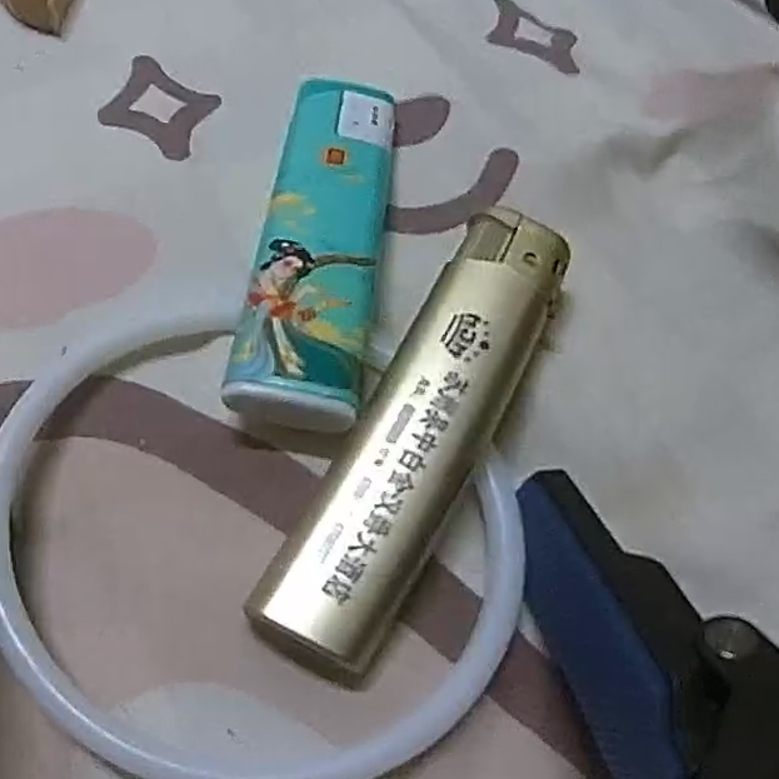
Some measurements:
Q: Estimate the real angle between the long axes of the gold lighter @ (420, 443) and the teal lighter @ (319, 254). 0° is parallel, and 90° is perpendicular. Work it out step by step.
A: Ends: lower (294, 658); upper (531, 219)
Axis, upper to lower (right, down, forward): [-0.45, 0.80, -0.40]
Other ends: upper (344, 81); lower (292, 426)
Other axis, lower to upper: [0.06, -0.84, 0.53]
Result: 24 degrees
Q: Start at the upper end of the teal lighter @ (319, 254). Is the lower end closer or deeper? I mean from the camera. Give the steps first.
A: Ends: lower (292, 426); upper (344, 81)
Axis, upper to lower (right, down, forward): [-0.06, 0.84, -0.53]
Result: Closer
